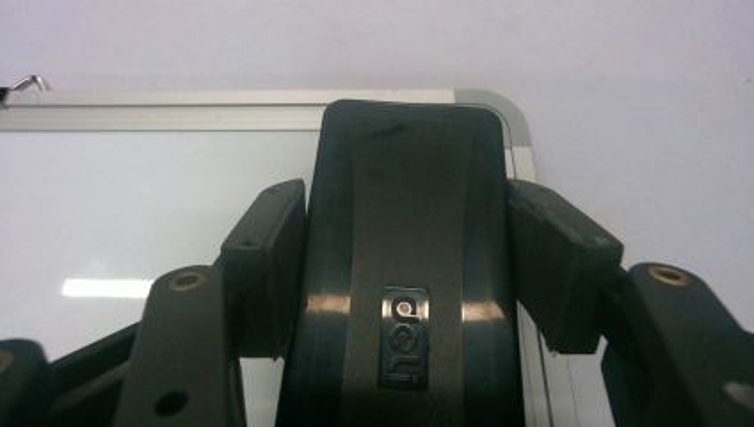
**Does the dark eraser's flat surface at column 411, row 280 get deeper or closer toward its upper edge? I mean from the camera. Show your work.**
Normal (right, down, forward): [0.00, -0.44, -0.90]
Result: Deeper

